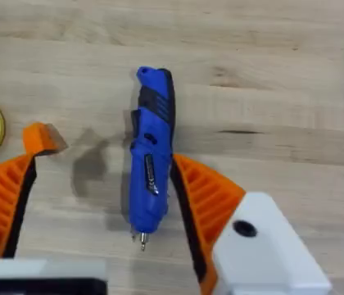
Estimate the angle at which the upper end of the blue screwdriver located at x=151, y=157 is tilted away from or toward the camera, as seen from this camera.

1 degree away

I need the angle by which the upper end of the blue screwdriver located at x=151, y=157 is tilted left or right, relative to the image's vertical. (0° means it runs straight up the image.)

5 degrees right

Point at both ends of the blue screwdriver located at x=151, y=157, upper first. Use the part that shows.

x=159, y=67 and x=143, y=250

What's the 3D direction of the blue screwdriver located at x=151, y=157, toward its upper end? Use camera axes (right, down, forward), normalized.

x=0.08, y=-1.00, z=0.05

